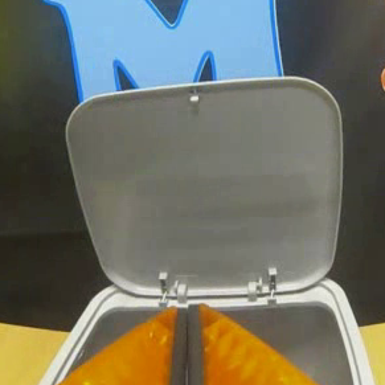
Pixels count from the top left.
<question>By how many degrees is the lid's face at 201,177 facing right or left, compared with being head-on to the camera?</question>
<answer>3° left</answer>
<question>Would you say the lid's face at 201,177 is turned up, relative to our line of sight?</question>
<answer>no</answer>
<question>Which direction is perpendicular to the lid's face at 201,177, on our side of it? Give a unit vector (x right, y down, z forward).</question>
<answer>(-0.07, 0.47, -0.88)</answer>
